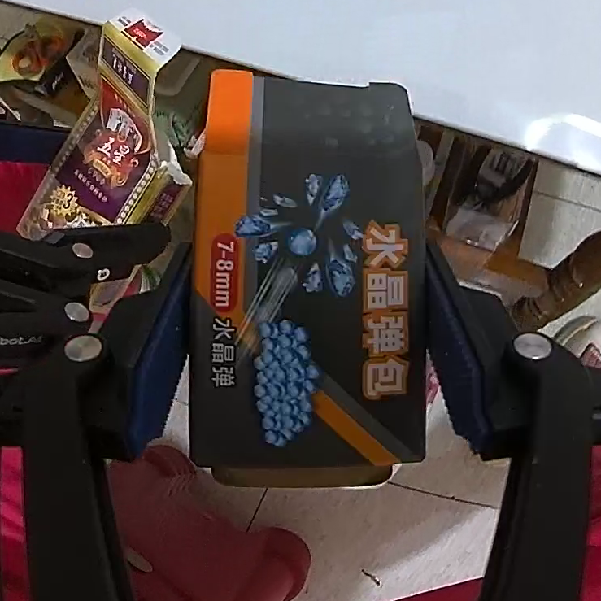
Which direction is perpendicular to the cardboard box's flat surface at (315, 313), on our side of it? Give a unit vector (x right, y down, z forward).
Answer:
x=0.09, y=-0.02, z=-1.00
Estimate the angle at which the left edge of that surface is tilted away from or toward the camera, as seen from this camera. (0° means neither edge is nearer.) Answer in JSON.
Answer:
{"direction": "toward", "degrees": 7}
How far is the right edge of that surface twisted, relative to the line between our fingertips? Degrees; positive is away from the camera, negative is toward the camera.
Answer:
6
